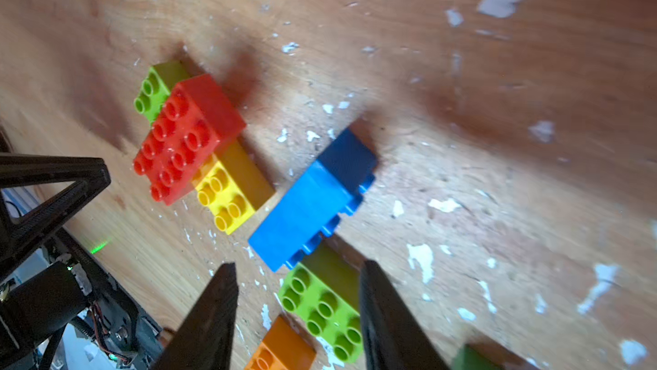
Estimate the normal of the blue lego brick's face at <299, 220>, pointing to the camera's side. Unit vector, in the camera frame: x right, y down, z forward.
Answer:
x=-0.42, y=0.47, z=-0.78
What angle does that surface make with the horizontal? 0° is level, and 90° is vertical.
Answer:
1 degree.
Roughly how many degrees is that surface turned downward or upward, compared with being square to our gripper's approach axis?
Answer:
Up by 8 degrees.
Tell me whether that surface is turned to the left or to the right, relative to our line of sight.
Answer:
Left.
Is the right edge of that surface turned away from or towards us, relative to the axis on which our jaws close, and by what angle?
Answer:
Towards by 29 degrees.
